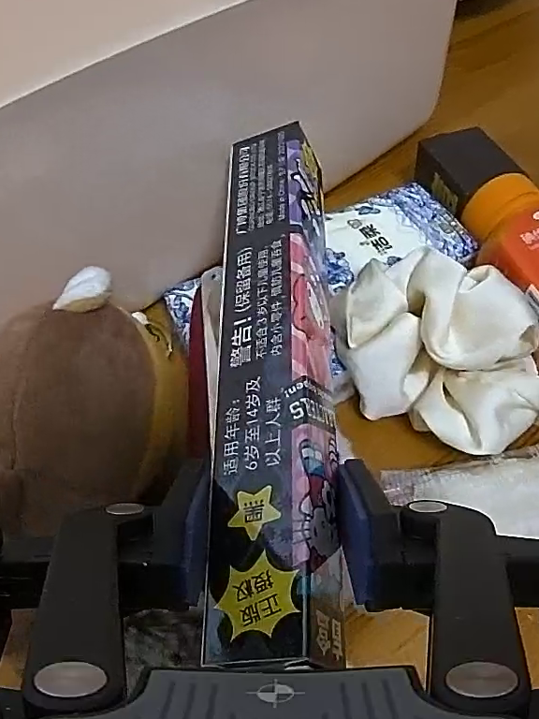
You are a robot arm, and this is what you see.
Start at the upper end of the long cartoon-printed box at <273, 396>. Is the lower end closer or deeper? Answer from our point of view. Closer.
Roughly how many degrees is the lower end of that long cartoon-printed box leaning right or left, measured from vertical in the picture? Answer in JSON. {"direction": "left", "degrees": 1}
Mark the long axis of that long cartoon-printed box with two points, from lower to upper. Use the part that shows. <271, 667> and <276, 123>
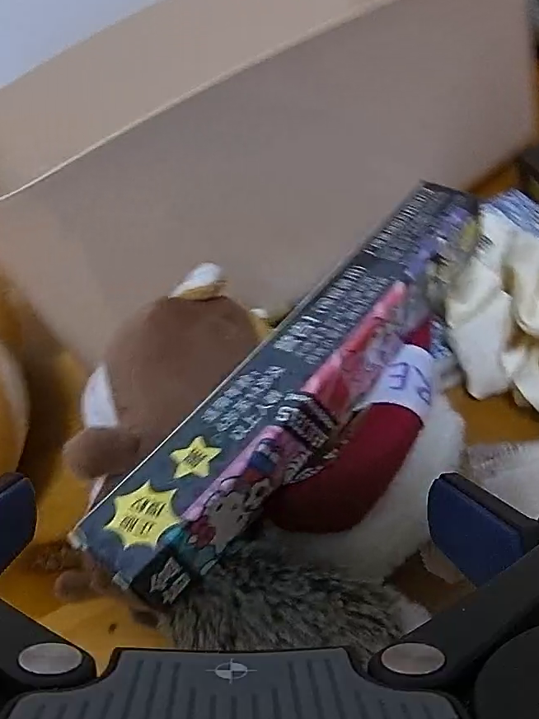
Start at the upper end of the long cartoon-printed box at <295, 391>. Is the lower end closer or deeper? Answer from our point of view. Closer.
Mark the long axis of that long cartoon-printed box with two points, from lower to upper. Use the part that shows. <112, 582> and <470, 193>
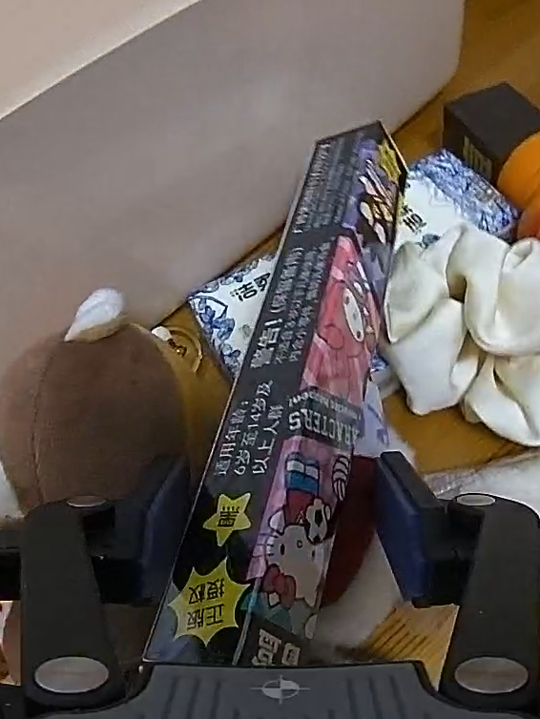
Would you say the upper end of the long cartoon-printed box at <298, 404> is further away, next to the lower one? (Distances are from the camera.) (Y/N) Y
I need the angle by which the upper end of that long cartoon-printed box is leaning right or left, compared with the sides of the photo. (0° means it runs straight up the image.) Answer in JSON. {"direction": "right", "degrees": 14}
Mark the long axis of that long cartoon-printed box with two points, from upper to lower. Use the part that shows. <366, 120> and <226, 685>
